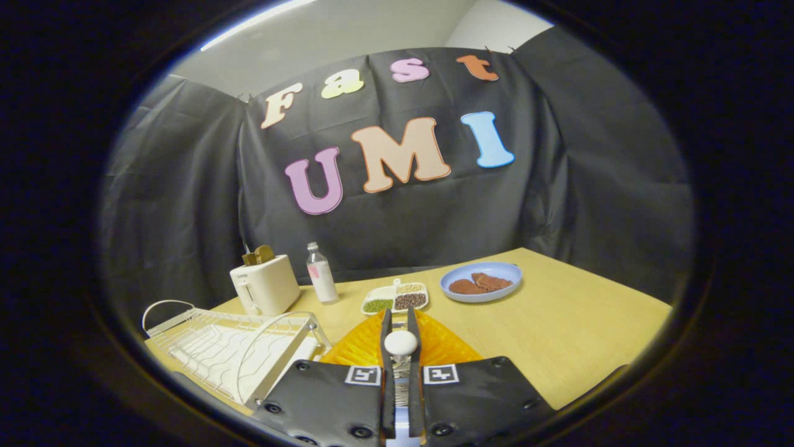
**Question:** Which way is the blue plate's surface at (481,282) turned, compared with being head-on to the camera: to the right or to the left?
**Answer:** Left

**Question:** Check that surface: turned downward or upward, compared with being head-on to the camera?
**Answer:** Up

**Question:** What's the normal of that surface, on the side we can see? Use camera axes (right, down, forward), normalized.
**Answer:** (-0.23, -0.97, -0.09)

